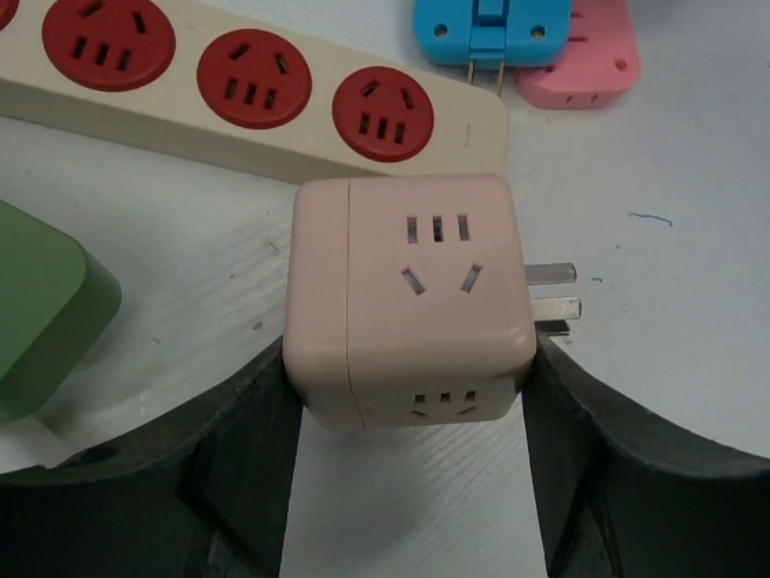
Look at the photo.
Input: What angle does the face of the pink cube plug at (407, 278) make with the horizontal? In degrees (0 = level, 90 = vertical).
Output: 21 degrees
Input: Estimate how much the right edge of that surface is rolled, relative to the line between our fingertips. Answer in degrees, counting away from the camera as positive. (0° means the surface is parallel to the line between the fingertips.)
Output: 2
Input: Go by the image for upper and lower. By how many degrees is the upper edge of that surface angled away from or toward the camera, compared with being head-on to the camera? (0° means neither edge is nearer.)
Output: away from the camera by 27 degrees
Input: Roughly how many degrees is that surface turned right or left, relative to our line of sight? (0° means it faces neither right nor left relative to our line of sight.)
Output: left by 1 degree
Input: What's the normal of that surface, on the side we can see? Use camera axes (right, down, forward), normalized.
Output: (-0.06, -0.43, -0.90)
